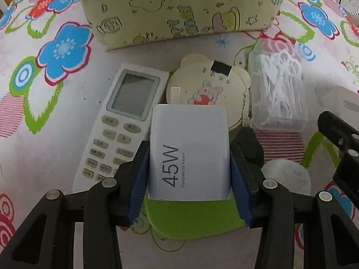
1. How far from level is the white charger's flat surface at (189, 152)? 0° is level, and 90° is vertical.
3 deg
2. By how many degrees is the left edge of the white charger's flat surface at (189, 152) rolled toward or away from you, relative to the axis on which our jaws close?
0 deg
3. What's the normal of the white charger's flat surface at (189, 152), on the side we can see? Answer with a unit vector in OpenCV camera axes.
[-0.02, -0.21, -0.98]
